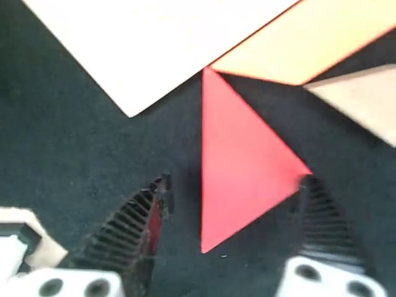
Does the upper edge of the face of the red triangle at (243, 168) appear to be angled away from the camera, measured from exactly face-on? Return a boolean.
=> false
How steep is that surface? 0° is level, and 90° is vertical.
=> 1 deg
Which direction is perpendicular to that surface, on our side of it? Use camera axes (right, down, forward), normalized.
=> [0.03, 0.45, -0.89]
